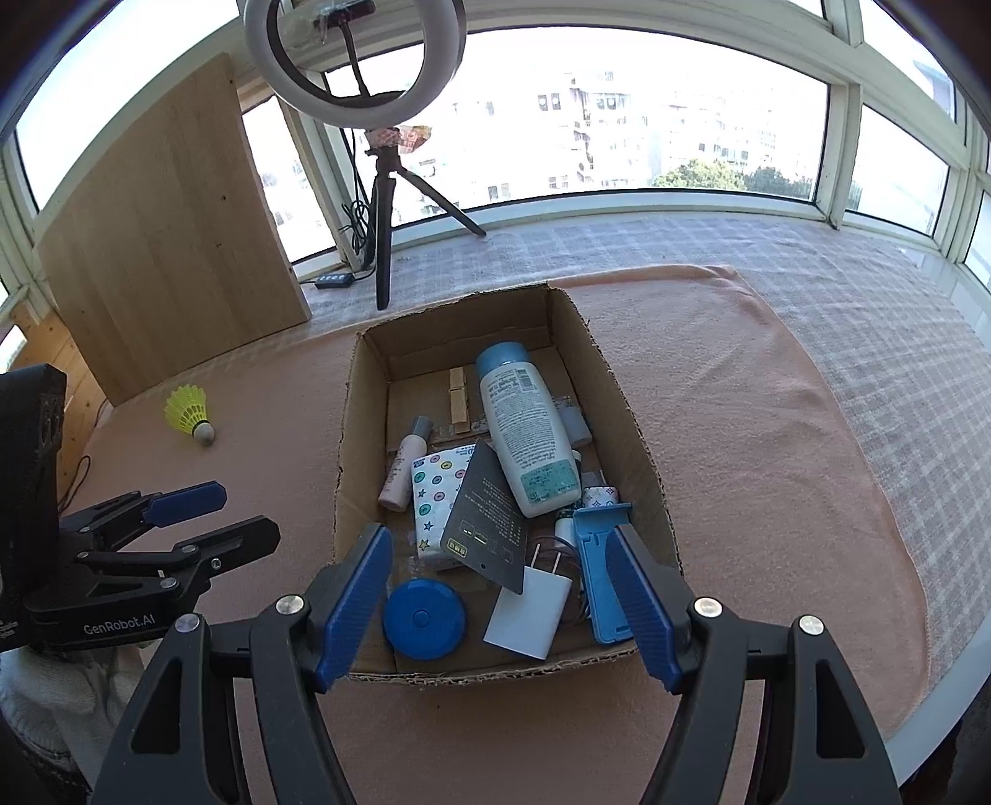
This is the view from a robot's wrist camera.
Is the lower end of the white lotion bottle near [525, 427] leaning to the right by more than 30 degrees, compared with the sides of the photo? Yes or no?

no

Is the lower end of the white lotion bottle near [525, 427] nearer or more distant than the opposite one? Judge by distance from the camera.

nearer

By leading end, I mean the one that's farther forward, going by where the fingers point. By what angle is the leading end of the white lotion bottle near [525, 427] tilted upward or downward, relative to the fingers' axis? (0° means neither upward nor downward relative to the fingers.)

upward by 37 degrees

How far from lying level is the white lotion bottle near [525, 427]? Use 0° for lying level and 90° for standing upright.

0 degrees

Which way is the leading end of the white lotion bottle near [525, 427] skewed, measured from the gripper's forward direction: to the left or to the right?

to the left

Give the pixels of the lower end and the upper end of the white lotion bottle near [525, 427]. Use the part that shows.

[551, 511] and [497, 343]

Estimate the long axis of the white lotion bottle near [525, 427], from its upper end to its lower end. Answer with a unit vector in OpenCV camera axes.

[0.20, 0.72, -0.66]

